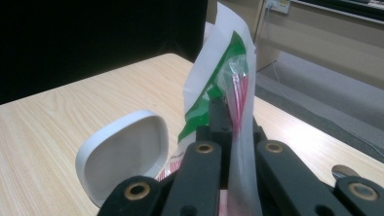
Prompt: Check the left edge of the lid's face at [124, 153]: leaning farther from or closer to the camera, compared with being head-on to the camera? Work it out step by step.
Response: Normal (right, down, forward): (0.77, 0.47, -0.44)
Result: Closer to the camera.

